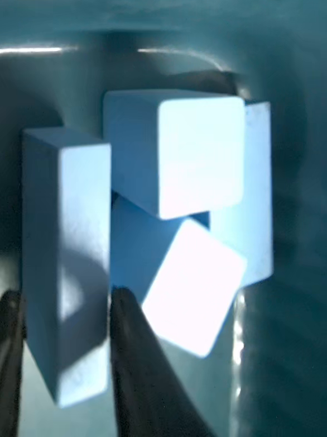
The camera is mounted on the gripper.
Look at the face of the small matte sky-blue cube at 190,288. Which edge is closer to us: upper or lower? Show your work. Normal (right, down, forward): x=0.54, y=0.31, z=-0.79
Result: Upper.
